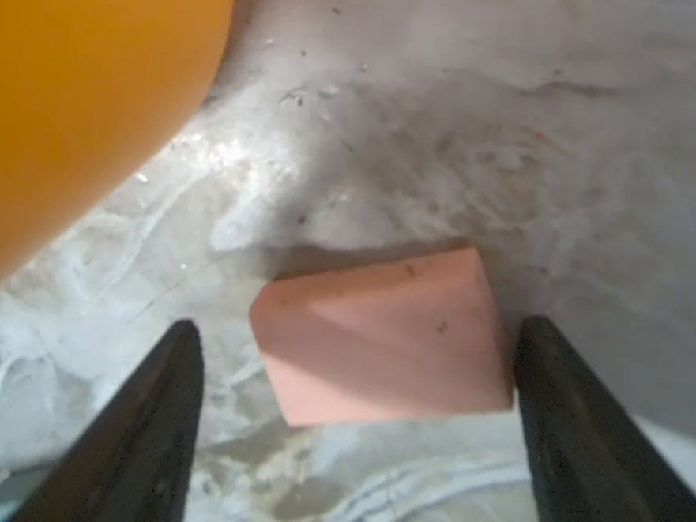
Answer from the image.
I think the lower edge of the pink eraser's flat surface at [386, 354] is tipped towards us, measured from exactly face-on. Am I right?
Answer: no
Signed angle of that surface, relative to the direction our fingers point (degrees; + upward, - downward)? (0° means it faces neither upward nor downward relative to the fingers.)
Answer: 14
